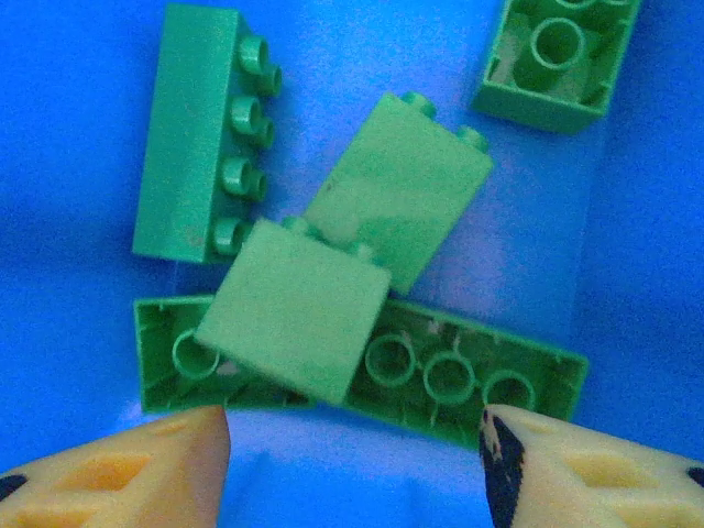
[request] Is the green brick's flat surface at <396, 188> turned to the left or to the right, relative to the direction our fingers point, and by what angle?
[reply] Left by 1°.
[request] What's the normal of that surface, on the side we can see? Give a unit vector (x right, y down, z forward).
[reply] (-0.01, 0.05, -1.00)
